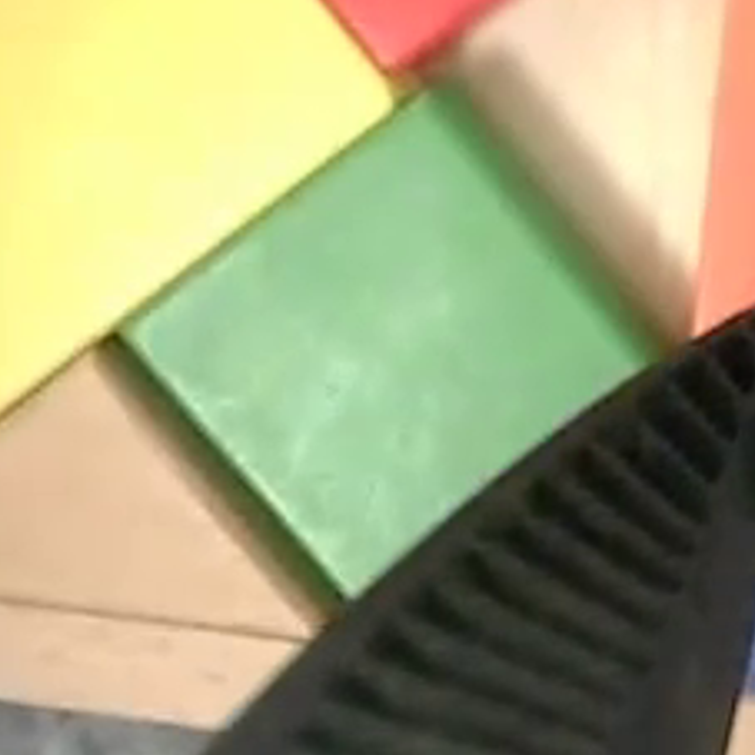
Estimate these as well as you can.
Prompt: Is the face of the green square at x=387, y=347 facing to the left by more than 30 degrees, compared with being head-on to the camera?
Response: no

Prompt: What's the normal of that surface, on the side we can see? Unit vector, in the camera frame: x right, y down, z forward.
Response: (-0.33, 0.29, -0.90)

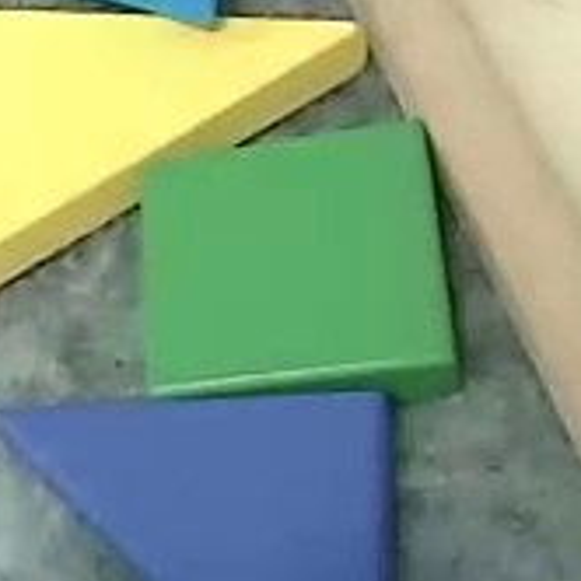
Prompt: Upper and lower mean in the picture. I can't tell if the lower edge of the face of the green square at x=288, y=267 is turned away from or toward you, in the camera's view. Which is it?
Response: toward

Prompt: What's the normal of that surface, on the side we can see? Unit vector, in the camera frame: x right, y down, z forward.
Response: (-0.13, -0.54, -0.83)

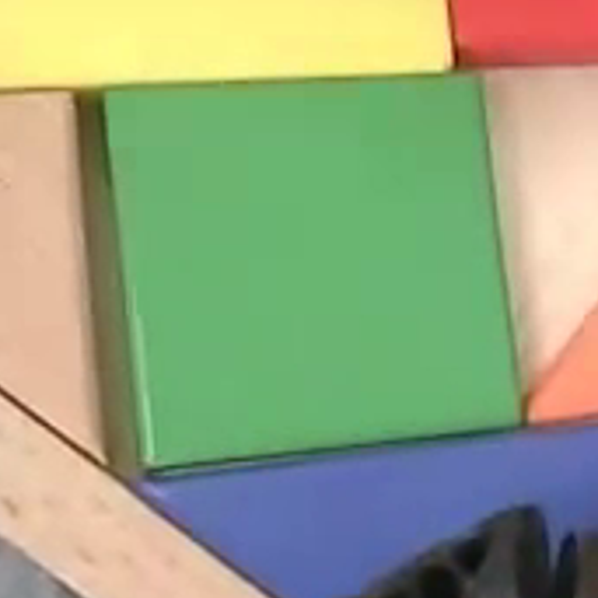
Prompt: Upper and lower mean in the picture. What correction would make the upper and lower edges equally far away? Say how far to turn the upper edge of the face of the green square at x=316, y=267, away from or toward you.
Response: turn it toward me by 9 degrees

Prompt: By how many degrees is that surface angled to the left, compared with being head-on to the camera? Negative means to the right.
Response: -7

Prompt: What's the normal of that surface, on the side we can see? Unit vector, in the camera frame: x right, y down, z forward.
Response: (0.11, -0.14, -0.98)

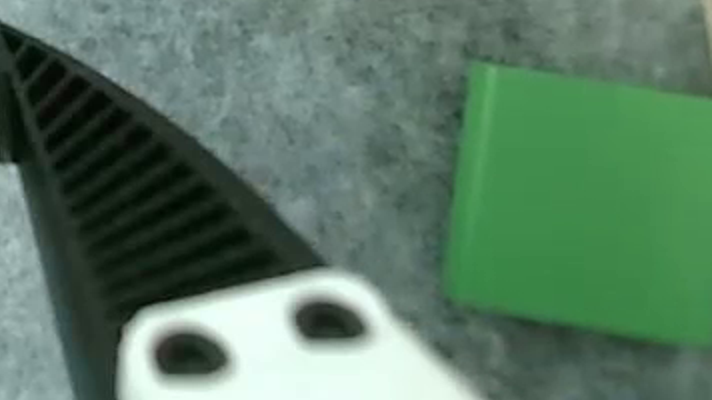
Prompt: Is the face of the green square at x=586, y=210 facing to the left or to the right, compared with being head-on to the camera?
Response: right

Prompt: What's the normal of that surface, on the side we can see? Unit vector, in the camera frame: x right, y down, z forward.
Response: (0.09, 0.13, -0.99)

